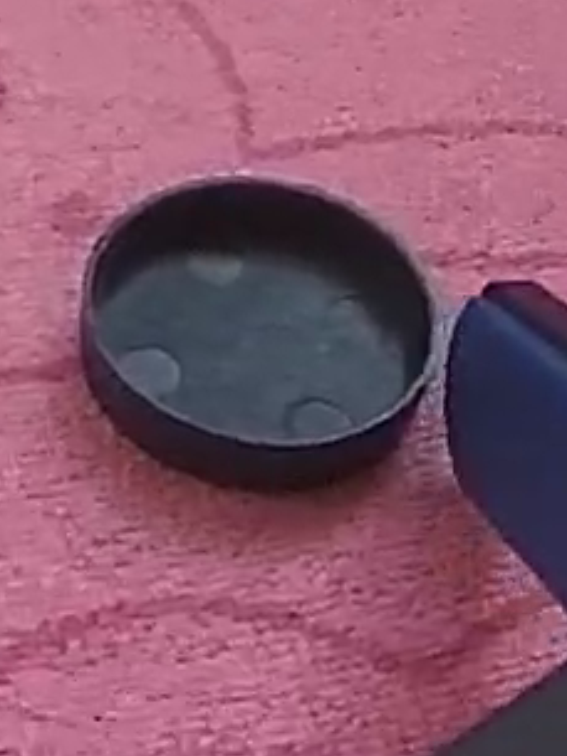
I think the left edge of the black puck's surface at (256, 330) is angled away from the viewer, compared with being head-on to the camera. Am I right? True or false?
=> False.
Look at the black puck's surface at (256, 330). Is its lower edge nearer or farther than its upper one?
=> Nearer.
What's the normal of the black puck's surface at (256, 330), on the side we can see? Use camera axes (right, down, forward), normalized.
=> (0.18, -0.61, -0.77)
